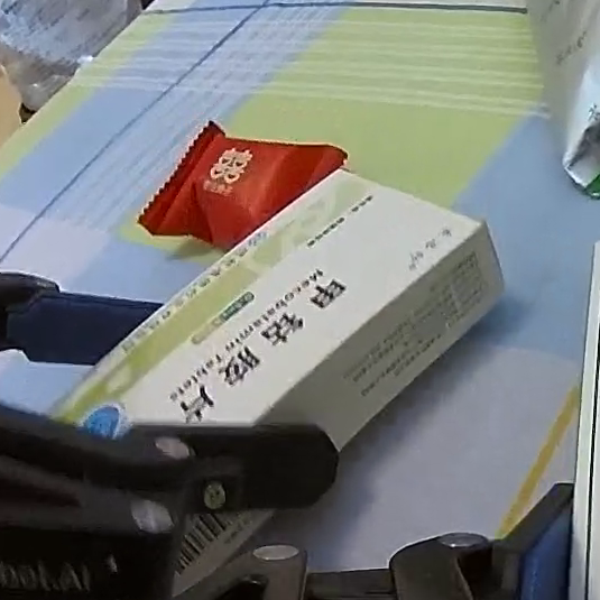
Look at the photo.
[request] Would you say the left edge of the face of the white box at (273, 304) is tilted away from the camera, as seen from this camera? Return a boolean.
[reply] true
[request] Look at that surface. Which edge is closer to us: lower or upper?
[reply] the lower edge
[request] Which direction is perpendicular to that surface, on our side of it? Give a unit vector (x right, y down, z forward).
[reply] [-0.40, -0.70, -0.59]
